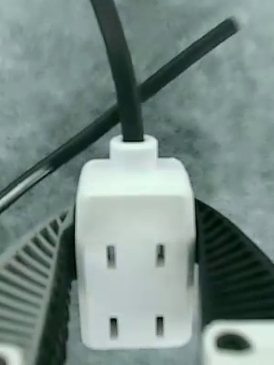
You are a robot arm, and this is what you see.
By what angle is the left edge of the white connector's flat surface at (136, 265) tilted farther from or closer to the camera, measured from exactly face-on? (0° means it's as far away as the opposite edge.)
Farther by 3 deg
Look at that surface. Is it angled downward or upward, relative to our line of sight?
Down
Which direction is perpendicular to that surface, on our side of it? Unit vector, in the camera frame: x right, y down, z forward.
x=-0.04, y=0.31, z=-0.95
